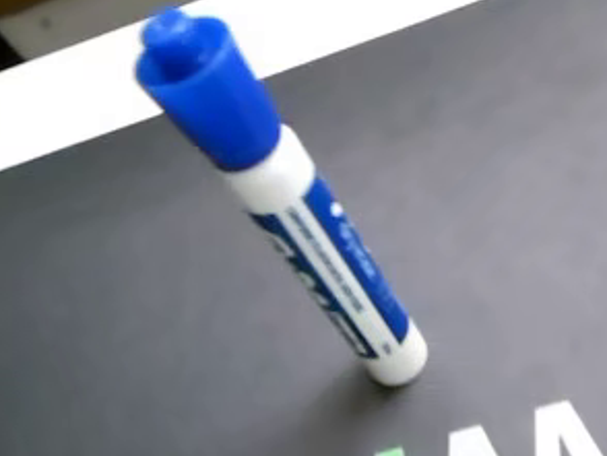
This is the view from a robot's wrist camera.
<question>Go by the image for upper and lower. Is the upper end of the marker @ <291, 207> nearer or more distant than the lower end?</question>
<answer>nearer</answer>
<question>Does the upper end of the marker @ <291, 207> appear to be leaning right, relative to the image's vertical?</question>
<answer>no</answer>
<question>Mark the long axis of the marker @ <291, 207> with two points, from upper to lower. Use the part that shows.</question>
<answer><155, 17> and <412, 378></answer>
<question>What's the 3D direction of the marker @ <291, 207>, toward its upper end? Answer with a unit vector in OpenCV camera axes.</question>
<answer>[-0.41, -0.58, -0.71]</answer>
